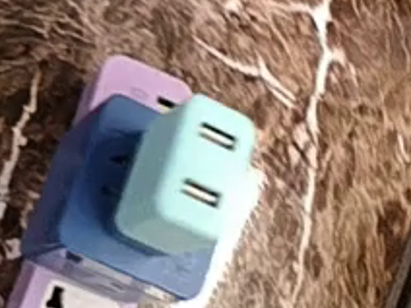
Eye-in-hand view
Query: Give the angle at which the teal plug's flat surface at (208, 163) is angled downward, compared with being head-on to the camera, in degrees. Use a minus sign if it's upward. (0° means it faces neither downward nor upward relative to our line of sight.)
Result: -15
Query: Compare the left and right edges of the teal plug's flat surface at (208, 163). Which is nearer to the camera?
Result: Left
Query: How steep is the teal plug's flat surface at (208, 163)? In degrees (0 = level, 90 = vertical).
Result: 3°
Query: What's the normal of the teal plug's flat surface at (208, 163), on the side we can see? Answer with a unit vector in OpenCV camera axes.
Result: [0.42, -0.25, -0.87]
